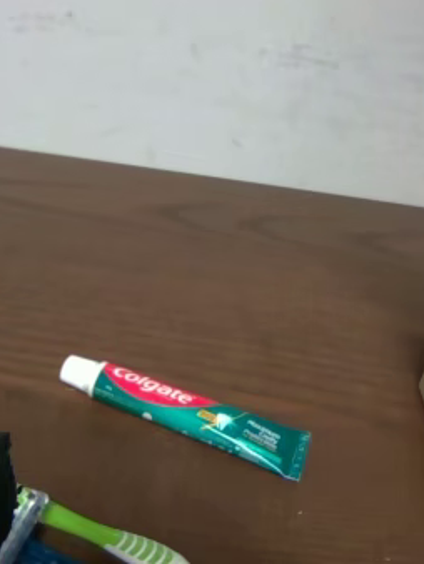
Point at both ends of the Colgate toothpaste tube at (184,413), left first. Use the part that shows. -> (62,367) and (305,457)
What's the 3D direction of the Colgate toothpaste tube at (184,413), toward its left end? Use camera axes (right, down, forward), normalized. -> [-0.93, -0.32, 0.18]
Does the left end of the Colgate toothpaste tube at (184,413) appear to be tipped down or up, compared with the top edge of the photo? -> Up
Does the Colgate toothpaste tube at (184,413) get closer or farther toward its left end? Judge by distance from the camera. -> Farther
